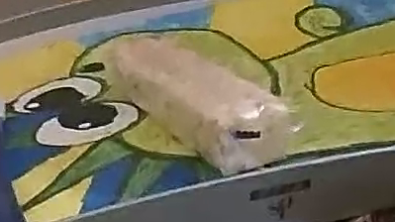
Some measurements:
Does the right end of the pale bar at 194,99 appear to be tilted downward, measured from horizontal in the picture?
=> yes
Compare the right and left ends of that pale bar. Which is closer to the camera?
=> right
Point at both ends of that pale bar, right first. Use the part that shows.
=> 277,163 and 108,39
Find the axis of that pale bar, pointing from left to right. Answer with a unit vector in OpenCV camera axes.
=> [0.49, 0.39, -0.78]
